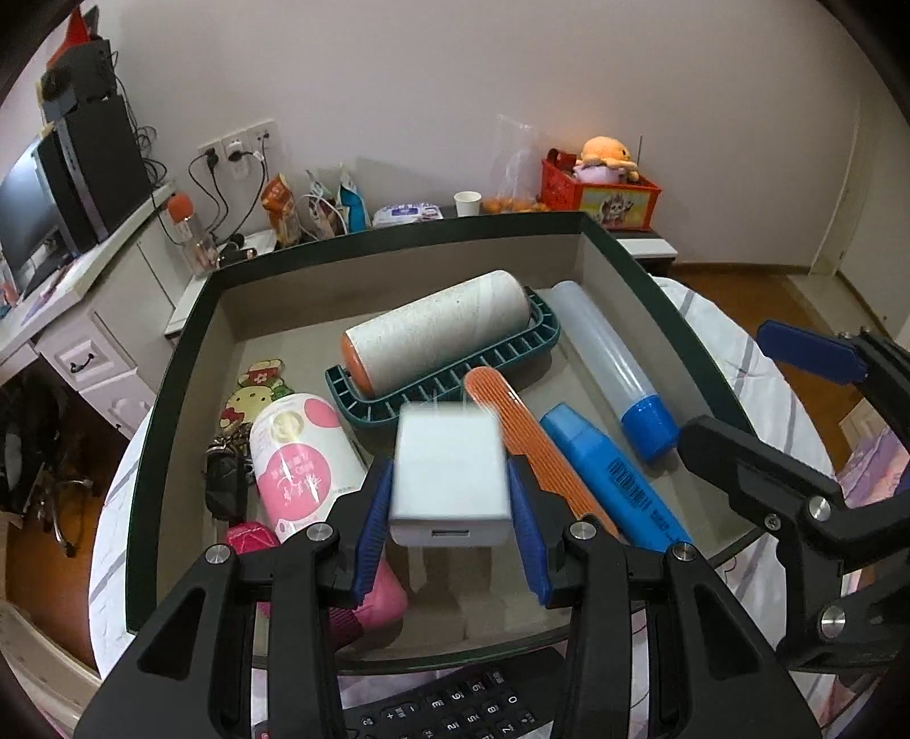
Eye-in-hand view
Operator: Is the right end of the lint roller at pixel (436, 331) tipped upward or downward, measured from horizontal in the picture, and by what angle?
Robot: Upward by 26°.
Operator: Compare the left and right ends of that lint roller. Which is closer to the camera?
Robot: The left end.
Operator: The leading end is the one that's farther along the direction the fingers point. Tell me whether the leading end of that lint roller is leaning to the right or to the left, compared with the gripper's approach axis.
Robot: To the right.
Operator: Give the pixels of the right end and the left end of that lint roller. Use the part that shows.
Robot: (523, 290) and (349, 375)
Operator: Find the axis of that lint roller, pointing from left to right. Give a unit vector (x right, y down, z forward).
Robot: x=0.84, y=-0.45, z=0.30
